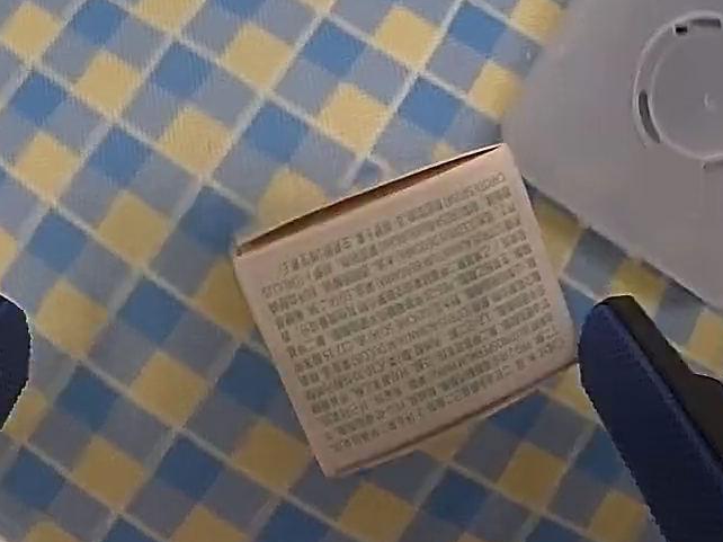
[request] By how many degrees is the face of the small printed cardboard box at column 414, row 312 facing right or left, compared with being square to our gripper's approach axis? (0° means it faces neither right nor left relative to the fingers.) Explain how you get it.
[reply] Normal (right, down, forward): [0.15, 0.01, -0.99]
Fingers: [-0.09, -0.48, 0.87]
Result: Right by 3°
